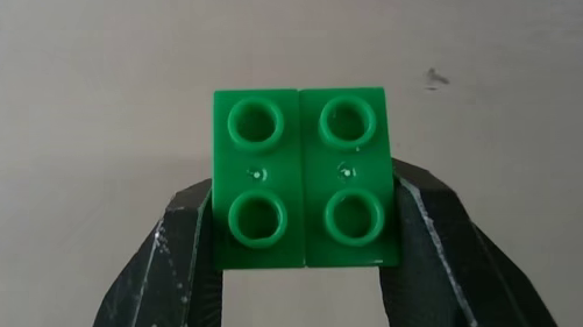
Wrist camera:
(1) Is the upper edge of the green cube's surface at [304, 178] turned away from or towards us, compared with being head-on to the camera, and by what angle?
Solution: away by 8°
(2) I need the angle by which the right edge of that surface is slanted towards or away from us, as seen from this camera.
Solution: away by 4°
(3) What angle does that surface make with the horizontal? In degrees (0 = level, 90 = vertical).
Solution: 13°
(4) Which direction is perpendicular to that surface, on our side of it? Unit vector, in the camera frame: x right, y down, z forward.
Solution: [0.03, -0.18, -0.98]
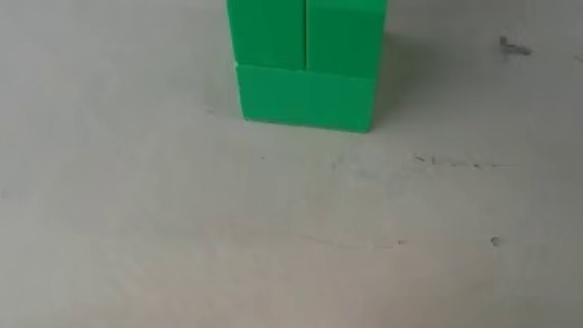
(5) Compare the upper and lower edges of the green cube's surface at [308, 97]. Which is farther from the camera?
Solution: lower
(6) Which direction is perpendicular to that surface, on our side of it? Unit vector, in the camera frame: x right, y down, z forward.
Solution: [-0.16, 0.64, -0.75]
